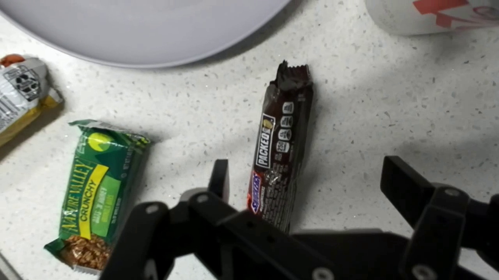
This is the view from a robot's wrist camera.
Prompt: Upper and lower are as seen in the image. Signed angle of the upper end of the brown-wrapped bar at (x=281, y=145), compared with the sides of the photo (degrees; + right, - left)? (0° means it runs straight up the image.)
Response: 11

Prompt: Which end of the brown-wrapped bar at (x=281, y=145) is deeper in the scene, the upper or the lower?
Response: Lower.

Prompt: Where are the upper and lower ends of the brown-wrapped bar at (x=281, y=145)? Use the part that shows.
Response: (x=297, y=62) and (x=265, y=228)

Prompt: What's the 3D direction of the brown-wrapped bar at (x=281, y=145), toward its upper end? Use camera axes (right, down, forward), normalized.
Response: x=0.15, y=-0.95, z=-0.28

